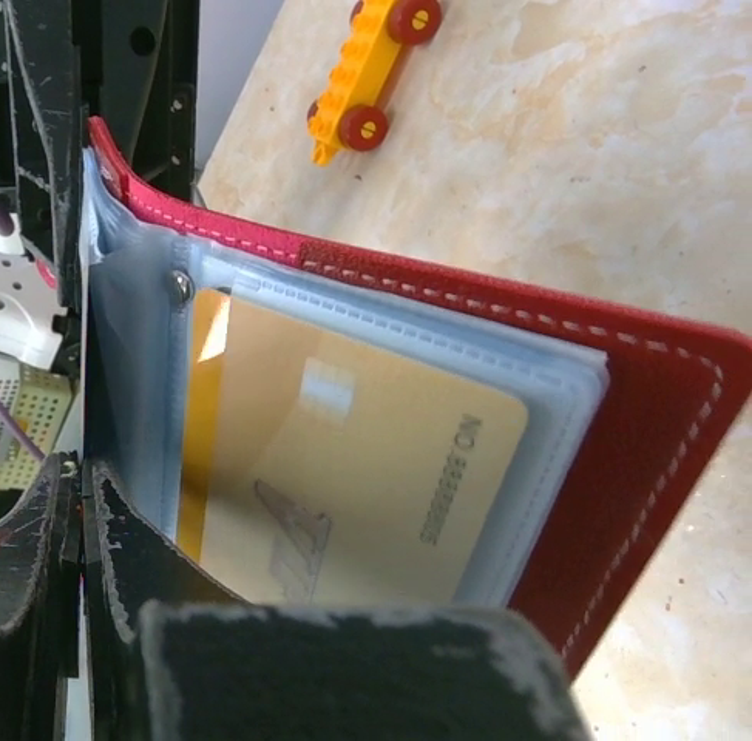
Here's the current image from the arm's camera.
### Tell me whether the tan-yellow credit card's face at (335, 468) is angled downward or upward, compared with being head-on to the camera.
Down.

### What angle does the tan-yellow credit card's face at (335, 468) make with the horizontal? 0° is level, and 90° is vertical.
46 degrees.

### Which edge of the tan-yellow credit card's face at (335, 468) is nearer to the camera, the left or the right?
Right.

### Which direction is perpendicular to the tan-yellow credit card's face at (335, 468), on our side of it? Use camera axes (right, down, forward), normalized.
(-0.30, 0.35, -0.89)

